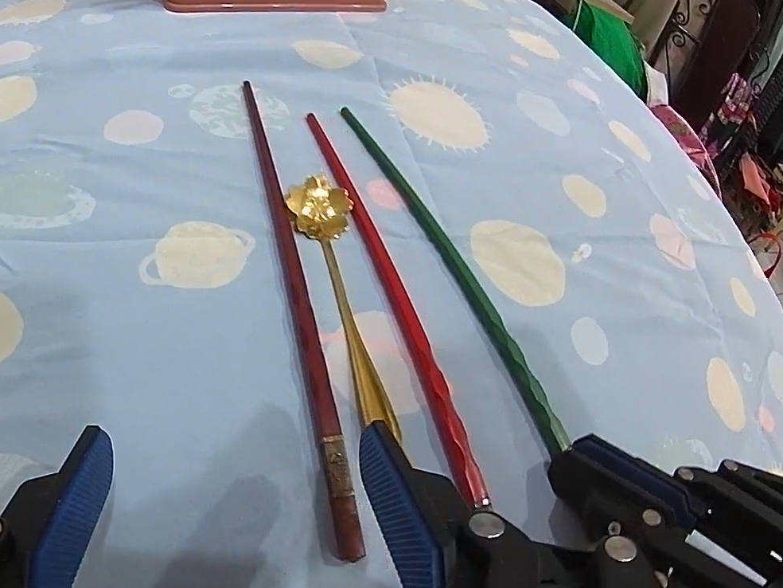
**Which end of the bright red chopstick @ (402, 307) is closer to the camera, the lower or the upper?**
Lower

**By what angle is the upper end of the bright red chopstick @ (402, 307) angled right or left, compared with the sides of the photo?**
Left by 23°

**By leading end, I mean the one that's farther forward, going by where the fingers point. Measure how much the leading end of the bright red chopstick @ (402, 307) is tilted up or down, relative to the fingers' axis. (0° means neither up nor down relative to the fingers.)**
Up by 42°

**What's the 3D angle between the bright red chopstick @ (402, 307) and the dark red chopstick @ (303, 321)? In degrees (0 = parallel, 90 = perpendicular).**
5°

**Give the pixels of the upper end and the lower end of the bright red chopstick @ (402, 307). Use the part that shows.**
(309, 114) and (476, 506)

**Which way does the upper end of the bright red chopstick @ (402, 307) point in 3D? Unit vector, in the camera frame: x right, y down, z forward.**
[-0.36, -0.82, 0.45]

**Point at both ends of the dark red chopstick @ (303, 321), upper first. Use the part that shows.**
(244, 82) and (351, 562)

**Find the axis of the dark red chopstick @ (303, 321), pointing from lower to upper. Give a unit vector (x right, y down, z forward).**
[-0.29, -0.82, 0.49]

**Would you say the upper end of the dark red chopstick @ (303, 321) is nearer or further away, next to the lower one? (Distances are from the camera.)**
Further away

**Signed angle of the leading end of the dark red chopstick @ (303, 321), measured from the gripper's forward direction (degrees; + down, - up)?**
-41

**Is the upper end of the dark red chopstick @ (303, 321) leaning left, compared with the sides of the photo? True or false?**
True

